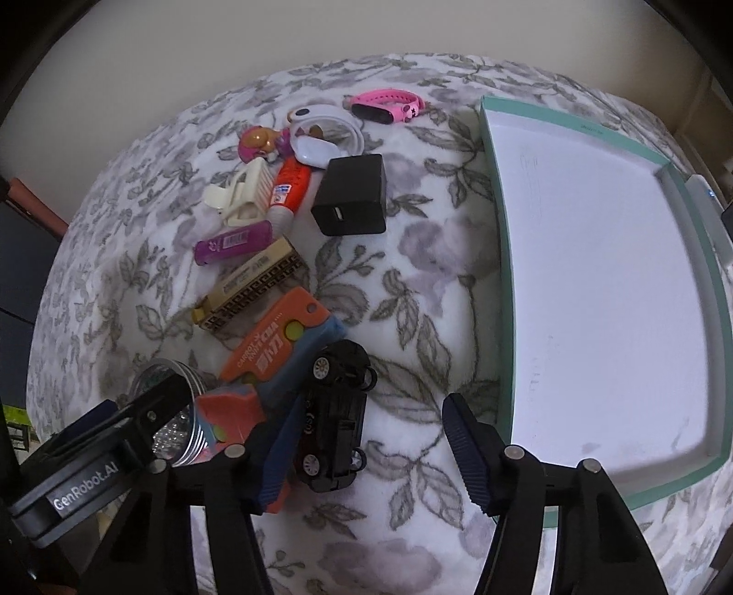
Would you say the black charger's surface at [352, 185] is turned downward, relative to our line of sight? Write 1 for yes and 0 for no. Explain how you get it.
Normal (right, down, forward): [-0.16, -0.43, -0.89]
Result: 0
